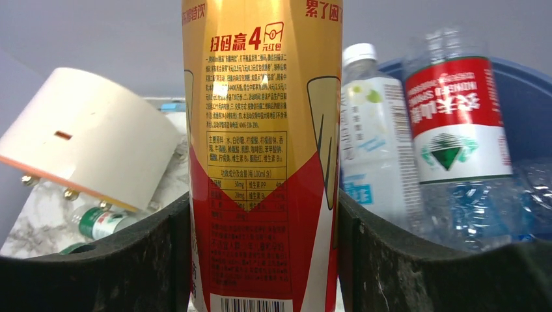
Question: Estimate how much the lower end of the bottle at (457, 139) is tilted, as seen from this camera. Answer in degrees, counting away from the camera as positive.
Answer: -2

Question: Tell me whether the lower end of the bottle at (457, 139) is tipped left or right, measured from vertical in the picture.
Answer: Right

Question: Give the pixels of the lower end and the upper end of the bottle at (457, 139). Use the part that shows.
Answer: (486, 251) and (430, 32)

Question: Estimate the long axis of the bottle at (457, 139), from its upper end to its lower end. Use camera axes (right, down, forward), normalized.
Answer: [0.19, 0.98, -0.11]

